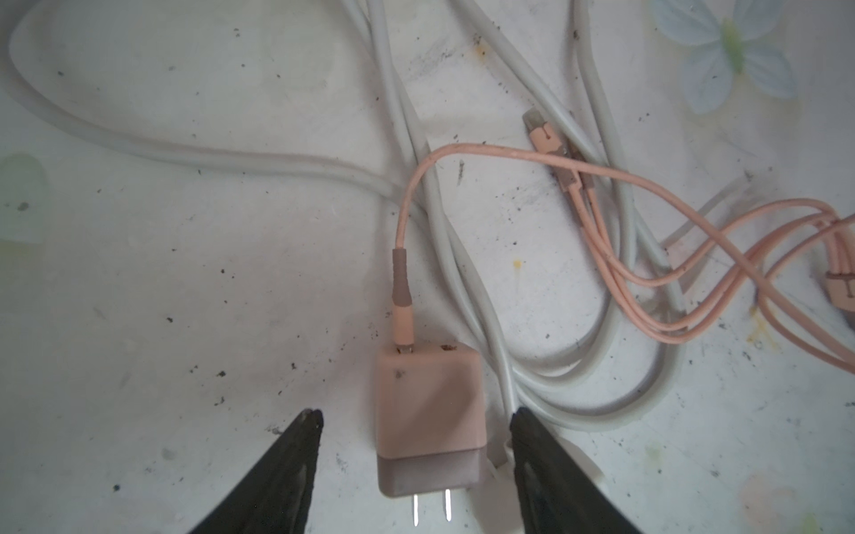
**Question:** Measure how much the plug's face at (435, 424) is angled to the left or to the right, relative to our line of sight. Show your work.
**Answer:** Normal (right, down, forward): x=0.18, y=-0.06, z=-0.98
Result: 13 degrees right

